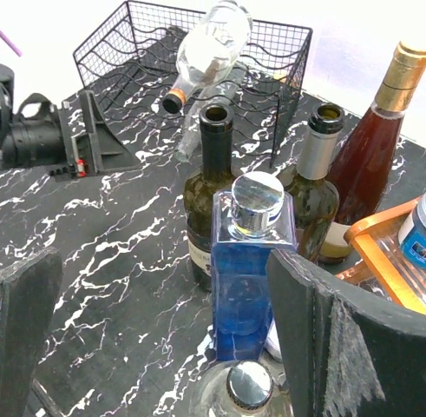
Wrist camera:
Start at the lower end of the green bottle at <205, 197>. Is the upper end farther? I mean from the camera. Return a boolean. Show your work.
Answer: Ends: upper <221, 103>; lower <190, 288>
Axis, lower to upper (right, down, forward): (0.13, -0.68, -0.72)
Result: false
